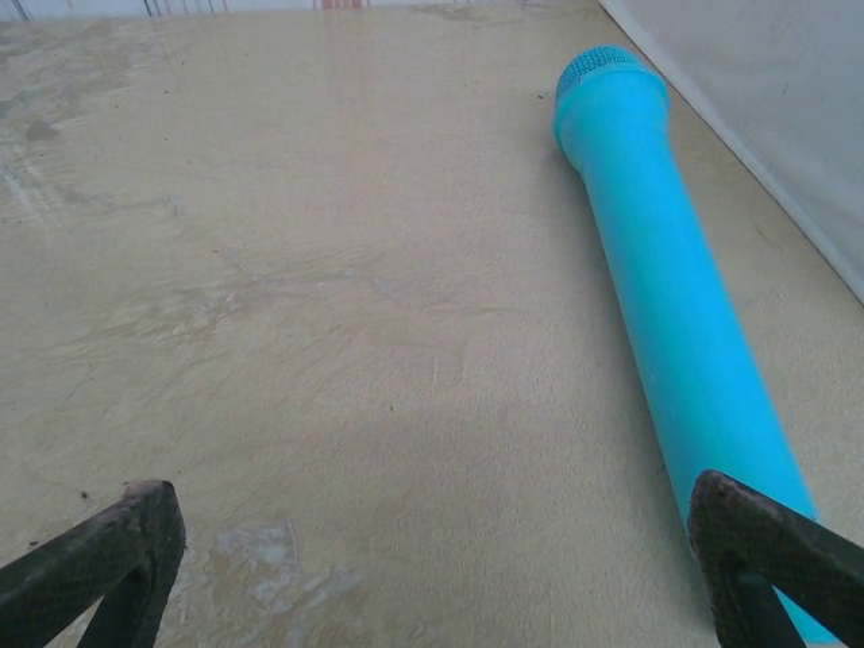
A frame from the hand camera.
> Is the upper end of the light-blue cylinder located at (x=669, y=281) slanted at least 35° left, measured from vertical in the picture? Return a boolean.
false
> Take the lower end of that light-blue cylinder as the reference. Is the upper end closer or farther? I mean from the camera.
farther
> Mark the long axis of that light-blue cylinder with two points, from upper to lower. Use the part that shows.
(x=590, y=49) and (x=749, y=527)
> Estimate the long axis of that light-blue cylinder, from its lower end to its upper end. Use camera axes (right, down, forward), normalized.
(-0.02, -0.85, 0.53)
